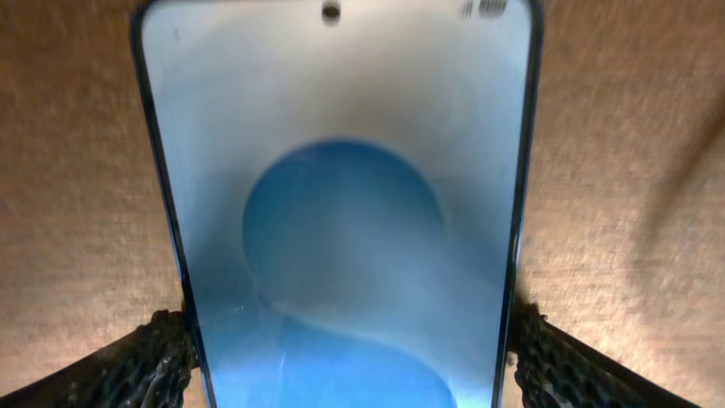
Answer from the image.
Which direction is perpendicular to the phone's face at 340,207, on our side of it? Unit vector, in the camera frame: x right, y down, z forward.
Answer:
(0.00, 0.31, -0.95)
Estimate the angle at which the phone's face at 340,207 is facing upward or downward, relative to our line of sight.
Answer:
19° down
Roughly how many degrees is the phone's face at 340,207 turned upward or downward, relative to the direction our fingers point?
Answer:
8° up
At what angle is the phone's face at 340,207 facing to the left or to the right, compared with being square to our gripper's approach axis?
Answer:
0°
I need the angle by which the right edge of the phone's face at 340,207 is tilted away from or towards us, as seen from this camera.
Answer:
3° towards
